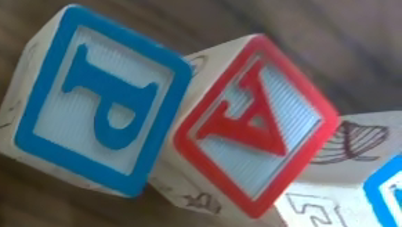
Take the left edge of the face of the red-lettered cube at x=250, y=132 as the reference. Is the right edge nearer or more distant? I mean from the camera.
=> More distant
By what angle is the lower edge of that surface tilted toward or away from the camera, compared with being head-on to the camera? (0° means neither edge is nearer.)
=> 1 deg toward the camera
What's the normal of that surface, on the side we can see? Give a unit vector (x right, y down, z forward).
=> [0.55, -0.05, -0.83]
